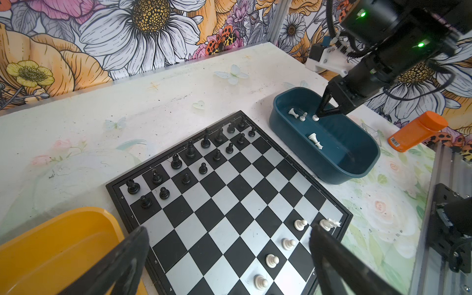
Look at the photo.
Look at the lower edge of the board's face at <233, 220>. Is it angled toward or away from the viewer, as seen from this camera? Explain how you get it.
Normal (right, down, forward): x=0.20, y=-0.58, z=-0.79
Result: Toward.

